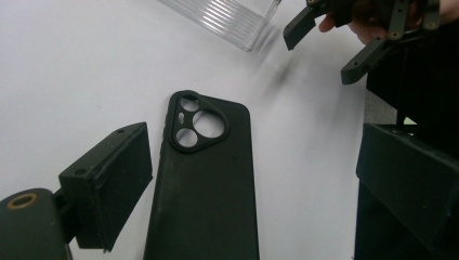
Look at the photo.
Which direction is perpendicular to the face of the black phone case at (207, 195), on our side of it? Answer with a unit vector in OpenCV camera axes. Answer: (0.33, -0.50, -0.80)
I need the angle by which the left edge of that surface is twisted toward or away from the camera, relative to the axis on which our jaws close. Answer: toward the camera by 19 deg
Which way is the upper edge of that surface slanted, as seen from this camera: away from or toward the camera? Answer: away from the camera
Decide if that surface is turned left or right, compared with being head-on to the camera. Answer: right
